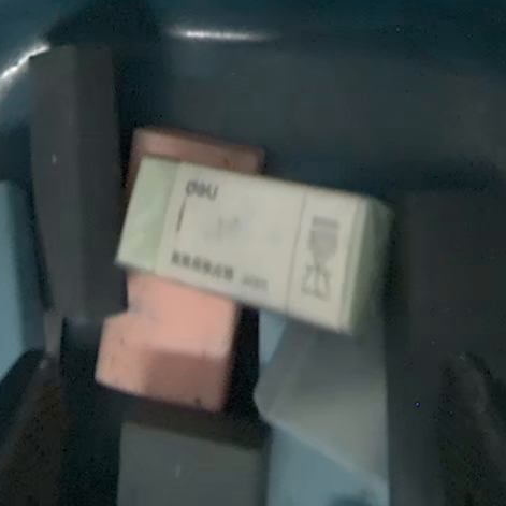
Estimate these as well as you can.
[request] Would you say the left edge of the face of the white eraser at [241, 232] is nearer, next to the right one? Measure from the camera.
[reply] Nope
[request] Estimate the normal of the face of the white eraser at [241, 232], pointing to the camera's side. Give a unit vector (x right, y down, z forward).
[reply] [-0.46, -0.01, -0.89]
